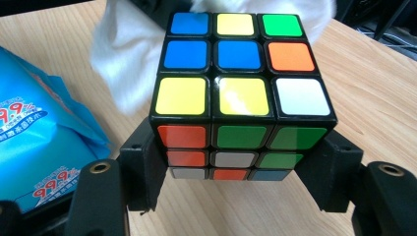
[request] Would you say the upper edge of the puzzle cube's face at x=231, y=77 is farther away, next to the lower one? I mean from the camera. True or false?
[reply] True
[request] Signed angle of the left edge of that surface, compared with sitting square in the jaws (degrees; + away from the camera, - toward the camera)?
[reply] 0
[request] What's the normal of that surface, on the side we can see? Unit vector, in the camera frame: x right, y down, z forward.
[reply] (0.01, -0.54, -0.84)
